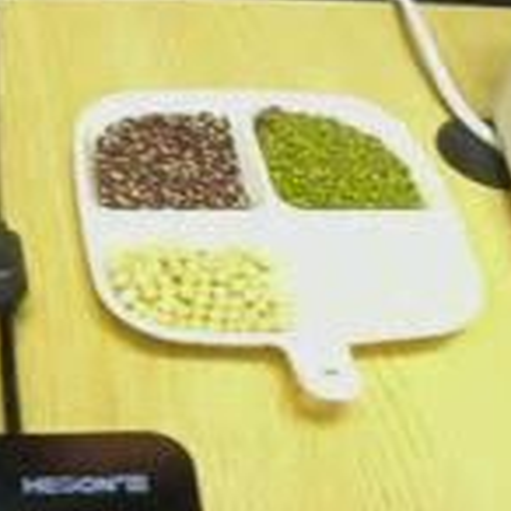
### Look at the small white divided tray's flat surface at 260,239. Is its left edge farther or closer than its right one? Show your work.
Normal (right, down, forward): (0.14, -0.73, -0.67)
Result: Closer

